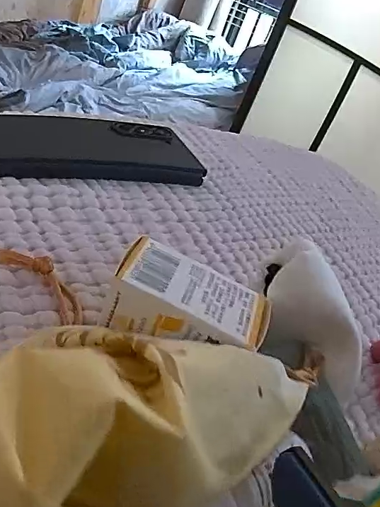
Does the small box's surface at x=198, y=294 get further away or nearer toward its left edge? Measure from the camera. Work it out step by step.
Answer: Normal (right, down, forward): x=0.38, y=-0.79, z=-0.48
Result: Nearer
